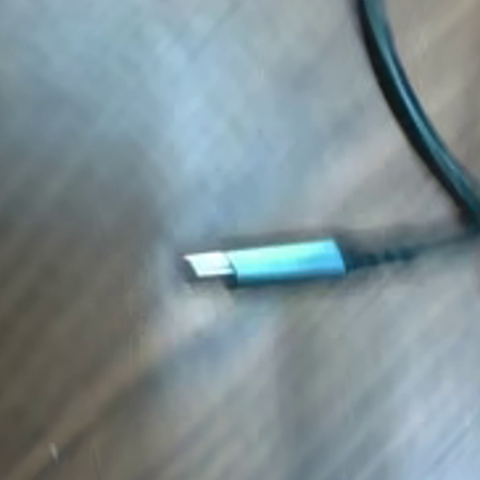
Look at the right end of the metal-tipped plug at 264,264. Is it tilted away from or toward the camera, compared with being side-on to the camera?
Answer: Away
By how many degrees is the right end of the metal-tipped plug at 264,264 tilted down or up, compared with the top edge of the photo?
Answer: 4 degrees up
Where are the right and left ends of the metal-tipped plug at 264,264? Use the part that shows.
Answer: 346,258 and 184,270
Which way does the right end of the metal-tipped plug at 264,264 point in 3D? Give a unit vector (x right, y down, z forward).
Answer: (0.98, -0.09, 0.17)
